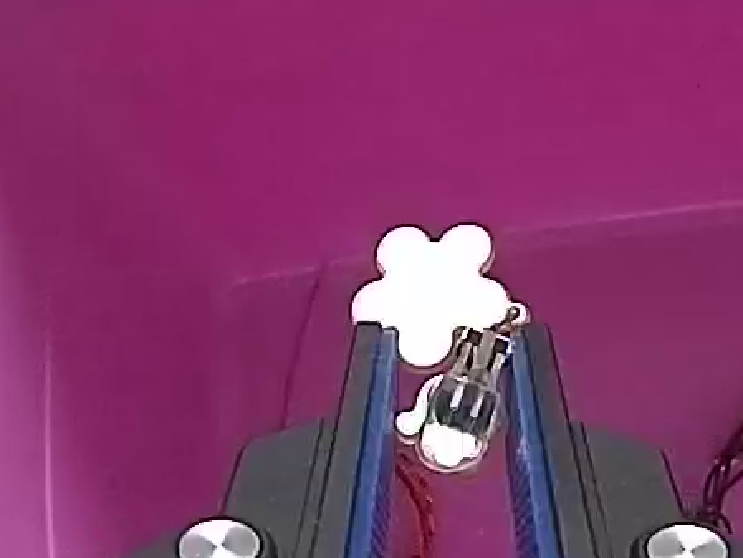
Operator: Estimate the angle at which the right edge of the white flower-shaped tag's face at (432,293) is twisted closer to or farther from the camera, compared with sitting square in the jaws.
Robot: closer by 6 degrees
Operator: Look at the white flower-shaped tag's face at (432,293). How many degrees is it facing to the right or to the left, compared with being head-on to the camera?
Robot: left by 7 degrees
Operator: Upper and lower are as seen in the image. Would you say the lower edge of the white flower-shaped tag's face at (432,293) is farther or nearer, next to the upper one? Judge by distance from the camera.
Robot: nearer
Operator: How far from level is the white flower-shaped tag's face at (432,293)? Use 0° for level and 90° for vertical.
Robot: 17 degrees
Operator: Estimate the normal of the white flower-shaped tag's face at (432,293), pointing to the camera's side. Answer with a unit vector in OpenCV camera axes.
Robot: x=-0.15, y=-0.54, z=-0.83
